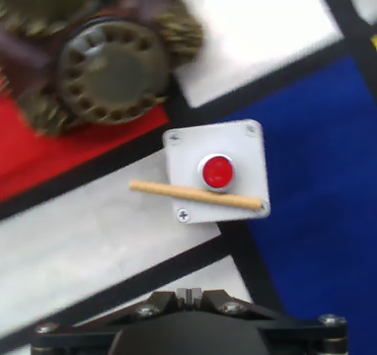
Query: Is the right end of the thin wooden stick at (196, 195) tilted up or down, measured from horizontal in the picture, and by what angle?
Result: down by 9°
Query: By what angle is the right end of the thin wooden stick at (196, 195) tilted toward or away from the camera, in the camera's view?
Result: 0°
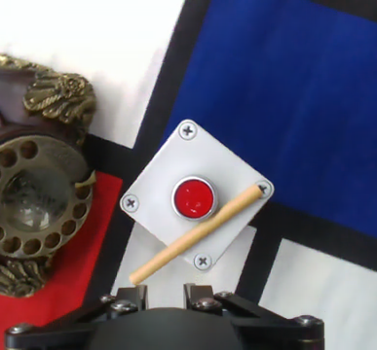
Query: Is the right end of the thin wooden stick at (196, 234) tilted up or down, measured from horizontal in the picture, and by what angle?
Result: up by 36°
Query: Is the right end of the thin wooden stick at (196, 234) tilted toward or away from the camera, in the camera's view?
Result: toward the camera
